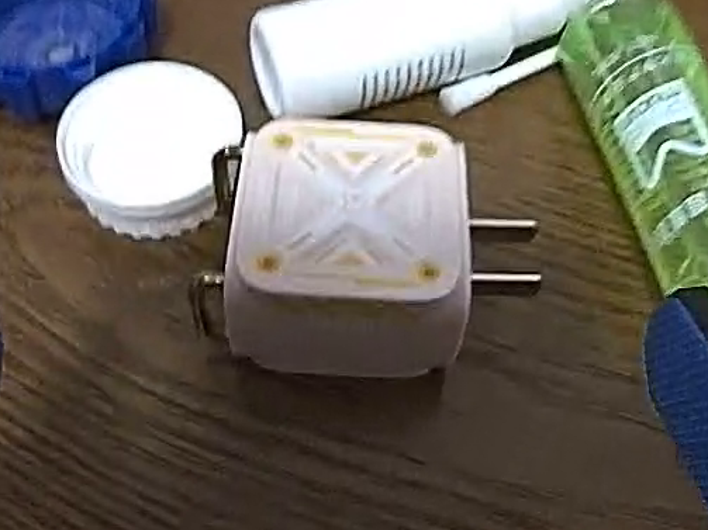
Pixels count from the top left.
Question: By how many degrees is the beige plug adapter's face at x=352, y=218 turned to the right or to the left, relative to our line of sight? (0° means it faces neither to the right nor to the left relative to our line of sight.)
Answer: 3 deg right

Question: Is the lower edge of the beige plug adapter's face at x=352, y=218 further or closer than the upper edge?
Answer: closer

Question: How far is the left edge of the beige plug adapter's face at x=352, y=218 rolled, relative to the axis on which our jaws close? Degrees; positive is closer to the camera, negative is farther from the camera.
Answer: 1

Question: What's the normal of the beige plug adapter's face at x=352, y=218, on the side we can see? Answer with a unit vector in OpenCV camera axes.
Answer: [0.04, -0.52, -0.86]

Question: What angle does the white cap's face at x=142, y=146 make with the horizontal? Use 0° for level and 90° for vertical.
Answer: 7 deg

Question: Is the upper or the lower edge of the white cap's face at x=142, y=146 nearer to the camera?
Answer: lower

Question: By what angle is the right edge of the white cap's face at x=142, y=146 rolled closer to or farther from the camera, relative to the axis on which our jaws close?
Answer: 2 deg closer

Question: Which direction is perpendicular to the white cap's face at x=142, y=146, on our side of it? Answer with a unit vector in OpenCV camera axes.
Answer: [0.00, -0.44, -0.90]

